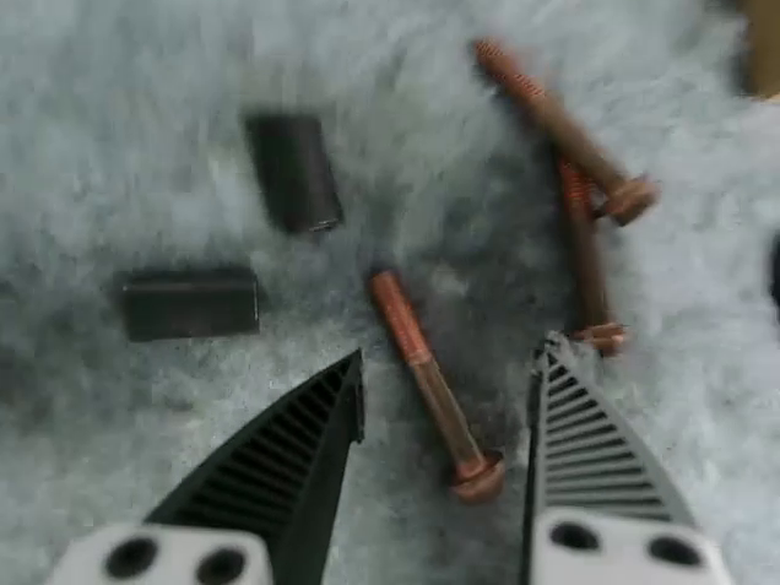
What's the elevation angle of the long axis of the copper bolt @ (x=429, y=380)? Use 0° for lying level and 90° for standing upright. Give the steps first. Ends: upper (x=377, y=272); lower (x=486, y=498)
Axis, lower to upper (right, down, forward): (-0.43, -0.89, 0.14)
Up: (0.23, -0.09, -0.97)
Result: 9 degrees.
